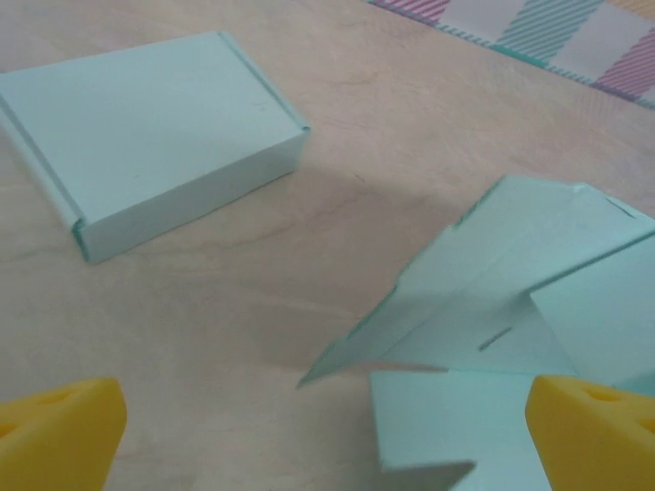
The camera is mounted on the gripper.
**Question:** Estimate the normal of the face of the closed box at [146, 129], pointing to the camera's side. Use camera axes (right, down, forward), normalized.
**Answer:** (0.34, -0.45, -0.83)

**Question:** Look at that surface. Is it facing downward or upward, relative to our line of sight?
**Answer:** Up

